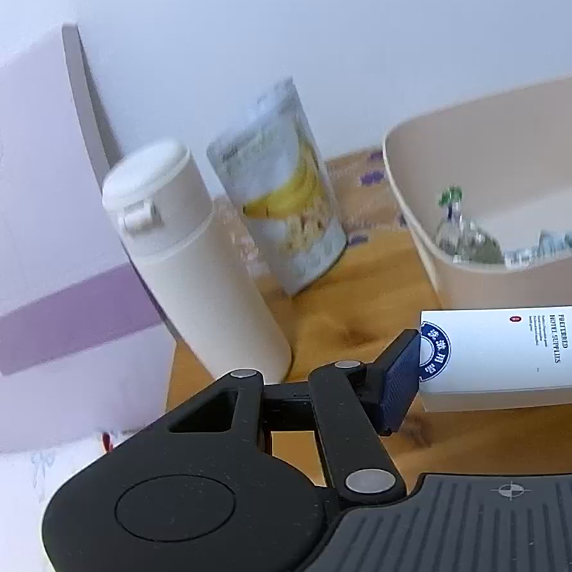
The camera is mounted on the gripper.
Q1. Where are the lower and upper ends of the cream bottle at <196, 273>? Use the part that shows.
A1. <273, 388> and <134, 150>

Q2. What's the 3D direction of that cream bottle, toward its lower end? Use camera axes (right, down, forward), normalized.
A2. x=0.37, y=0.71, z=0.60

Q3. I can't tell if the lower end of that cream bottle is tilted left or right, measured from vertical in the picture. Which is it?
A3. right

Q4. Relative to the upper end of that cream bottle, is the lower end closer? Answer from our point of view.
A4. no

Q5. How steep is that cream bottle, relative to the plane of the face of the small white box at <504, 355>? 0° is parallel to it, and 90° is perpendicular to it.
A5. 76 degrees

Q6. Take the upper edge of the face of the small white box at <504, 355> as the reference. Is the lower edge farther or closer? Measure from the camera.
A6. closer

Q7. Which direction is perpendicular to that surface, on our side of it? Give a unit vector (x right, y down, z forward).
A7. x=-0.36, y=-0.53, z=-0.77

